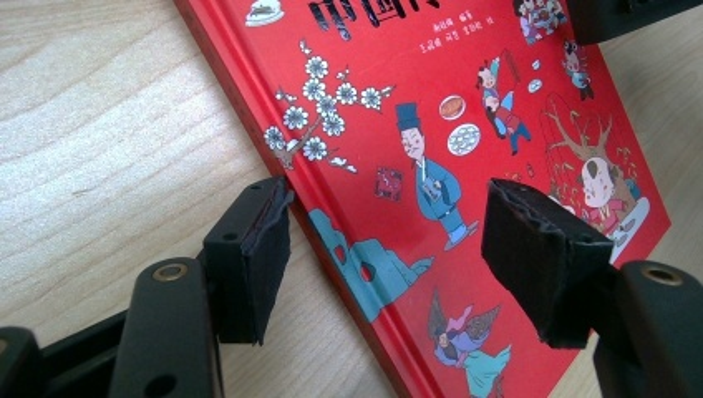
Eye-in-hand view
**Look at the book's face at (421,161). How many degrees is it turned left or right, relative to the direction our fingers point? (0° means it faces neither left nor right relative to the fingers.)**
29° right

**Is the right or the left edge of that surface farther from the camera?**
right

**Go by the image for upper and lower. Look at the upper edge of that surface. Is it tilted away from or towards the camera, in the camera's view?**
away

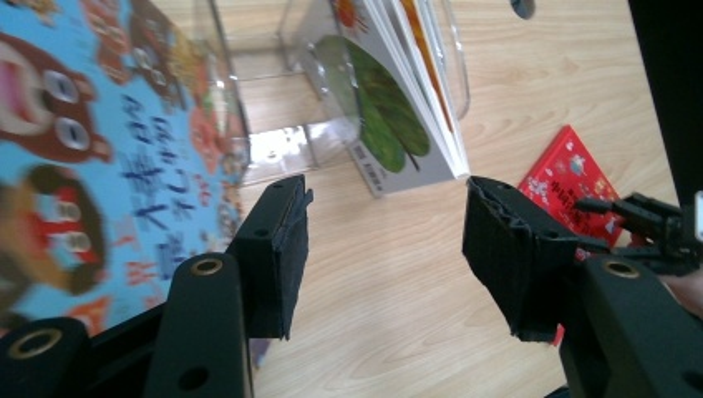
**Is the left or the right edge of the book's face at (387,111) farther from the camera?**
left

